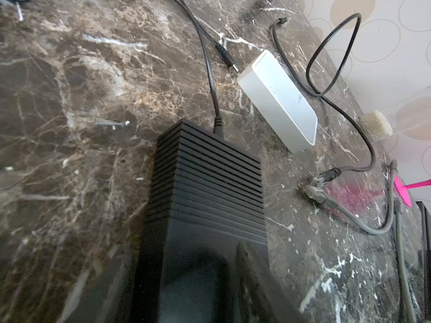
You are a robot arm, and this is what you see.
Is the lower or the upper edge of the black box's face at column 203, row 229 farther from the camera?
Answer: the upper edge
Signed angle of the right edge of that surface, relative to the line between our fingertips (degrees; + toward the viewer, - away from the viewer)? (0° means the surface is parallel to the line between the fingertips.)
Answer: -34
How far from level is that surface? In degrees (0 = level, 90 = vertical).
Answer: 1 degree
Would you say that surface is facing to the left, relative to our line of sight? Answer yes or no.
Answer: no
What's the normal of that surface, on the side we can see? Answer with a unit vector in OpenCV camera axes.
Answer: [0.66, -0.34, -0.67]
